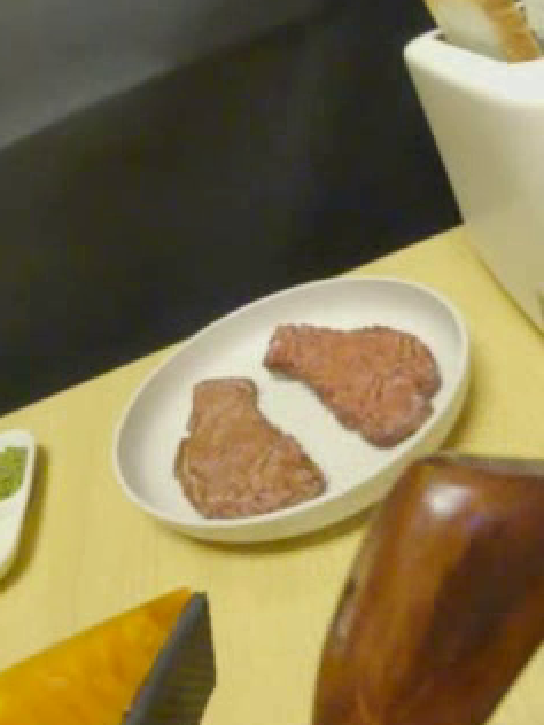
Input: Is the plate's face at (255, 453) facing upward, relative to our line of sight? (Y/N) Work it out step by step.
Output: Normal (right, down, forward): x=-0.45, y=-0.74, z=-0.51
Result: Y
